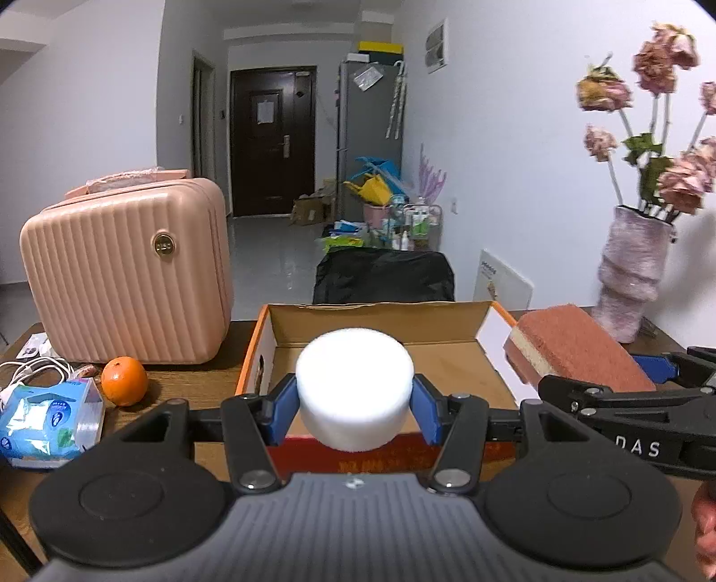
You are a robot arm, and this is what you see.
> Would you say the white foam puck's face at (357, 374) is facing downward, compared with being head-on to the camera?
nope
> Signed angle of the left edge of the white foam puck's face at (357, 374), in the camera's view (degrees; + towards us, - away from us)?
0
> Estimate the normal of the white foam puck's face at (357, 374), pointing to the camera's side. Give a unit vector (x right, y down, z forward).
(0.01, -0.82, -0.57)
